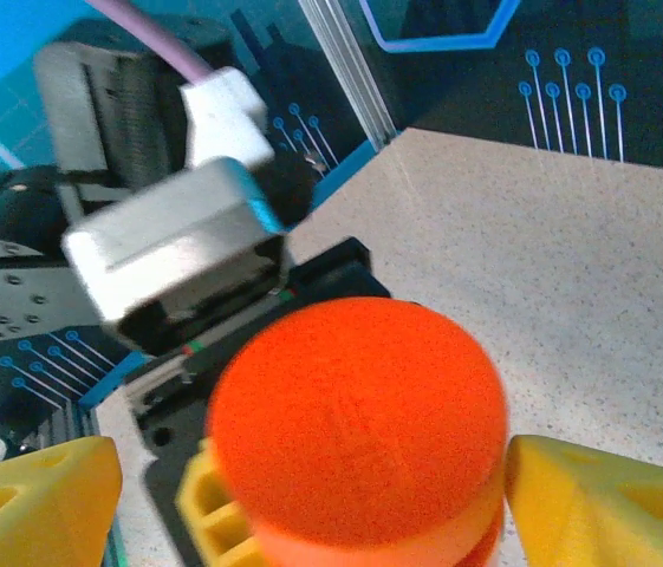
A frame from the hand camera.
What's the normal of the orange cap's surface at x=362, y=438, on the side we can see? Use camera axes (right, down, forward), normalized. [-0.12, -0.69, -0.71]
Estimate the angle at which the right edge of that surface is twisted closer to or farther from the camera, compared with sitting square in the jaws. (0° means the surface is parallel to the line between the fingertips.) 8 deg closer
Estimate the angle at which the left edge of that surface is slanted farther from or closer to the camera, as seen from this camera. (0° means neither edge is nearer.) 4 deg farther
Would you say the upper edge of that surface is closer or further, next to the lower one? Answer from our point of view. further
